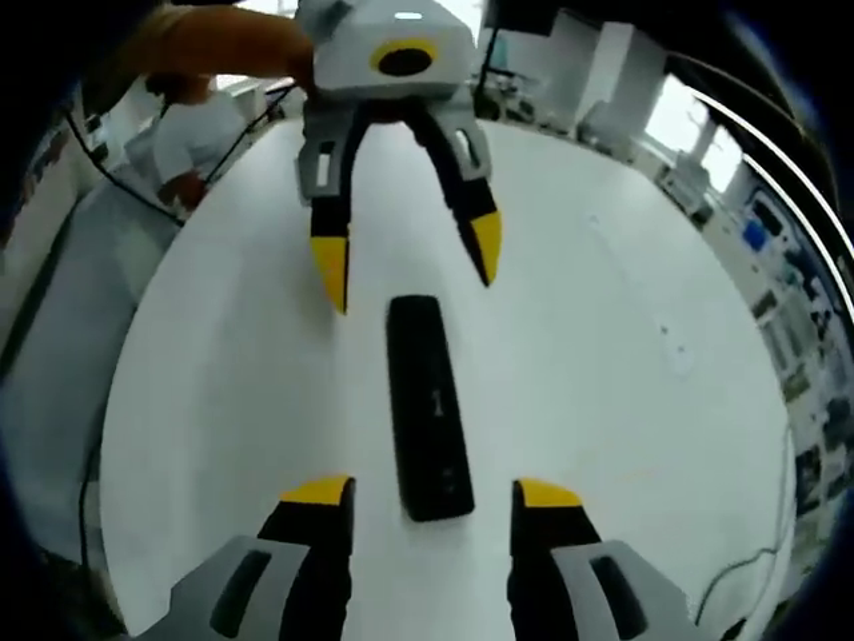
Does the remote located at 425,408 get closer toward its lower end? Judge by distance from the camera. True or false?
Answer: True
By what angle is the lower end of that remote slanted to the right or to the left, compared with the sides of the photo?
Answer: 7 degrees right
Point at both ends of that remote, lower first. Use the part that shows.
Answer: 439,520 and 412,295
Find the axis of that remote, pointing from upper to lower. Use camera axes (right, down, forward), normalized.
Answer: [0.12, 0.82, -0.57]
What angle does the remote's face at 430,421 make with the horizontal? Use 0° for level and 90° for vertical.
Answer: 2 degrees
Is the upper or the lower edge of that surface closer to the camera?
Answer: Lower
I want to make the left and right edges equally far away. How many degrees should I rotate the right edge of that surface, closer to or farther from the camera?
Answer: Turn it 5 degrees closer to the camera
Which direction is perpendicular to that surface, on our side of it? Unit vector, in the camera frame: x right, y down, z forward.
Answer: [0.07, -0.58, -0.81]
